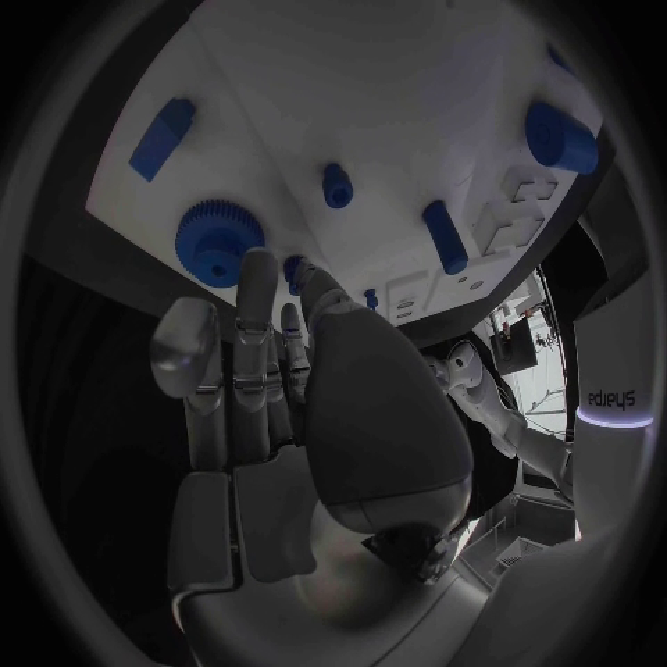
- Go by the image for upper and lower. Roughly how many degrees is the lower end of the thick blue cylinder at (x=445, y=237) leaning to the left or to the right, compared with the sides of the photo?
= right by 24 degrees
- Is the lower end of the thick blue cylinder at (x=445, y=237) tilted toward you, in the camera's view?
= yes
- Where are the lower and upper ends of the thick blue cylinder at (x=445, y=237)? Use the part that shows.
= (x=460, y=271) and (x=430, y=204)
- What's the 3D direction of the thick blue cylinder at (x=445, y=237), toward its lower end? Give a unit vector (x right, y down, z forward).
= x=0.22, y=0.94, z=-0.27
